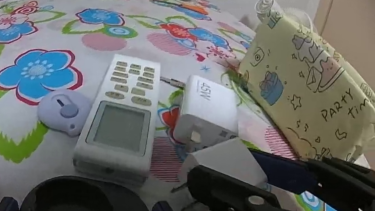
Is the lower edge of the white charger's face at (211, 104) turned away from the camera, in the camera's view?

no

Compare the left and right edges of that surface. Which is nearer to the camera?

left

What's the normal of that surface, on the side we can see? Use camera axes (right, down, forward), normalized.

[0.35, -0.73, -0.58]

